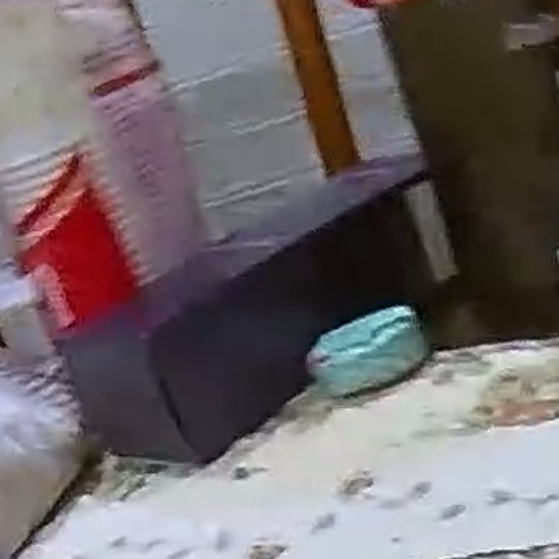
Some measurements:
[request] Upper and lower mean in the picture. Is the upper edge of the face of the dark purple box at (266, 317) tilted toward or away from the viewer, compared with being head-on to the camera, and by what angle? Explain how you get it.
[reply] Normal (right, down, forward): [0.64, -0.09, -0.76]
Result: 5 deg away from the viewer.
